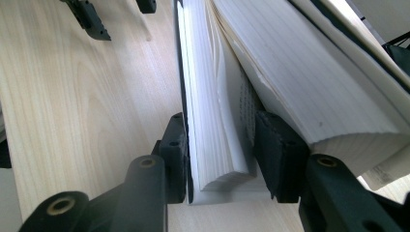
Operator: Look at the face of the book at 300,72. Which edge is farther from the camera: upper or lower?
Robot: the upper edge
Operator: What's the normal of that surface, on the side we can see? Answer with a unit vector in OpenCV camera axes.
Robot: x=-0.15, y=-0.39, z=-0.91
